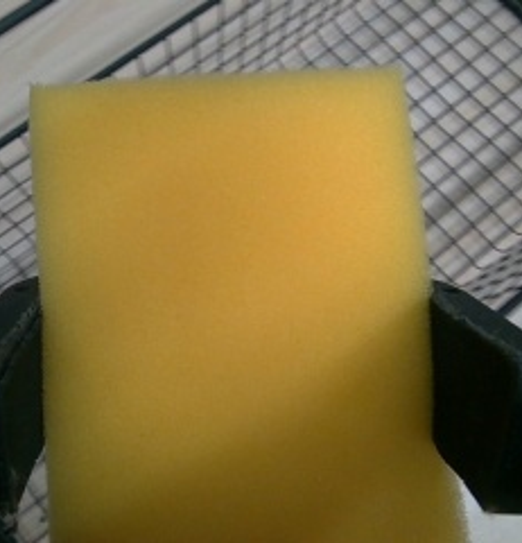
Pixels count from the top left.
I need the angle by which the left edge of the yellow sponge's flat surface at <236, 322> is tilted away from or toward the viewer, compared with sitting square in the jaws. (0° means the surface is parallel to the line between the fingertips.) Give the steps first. Normal (right, down, forward): x=0.19, y=-0.05, z=-0.98
Line between the fingertips: x=0.99, y=0.00, z=0.15
Result: Toward the viewer by 2°
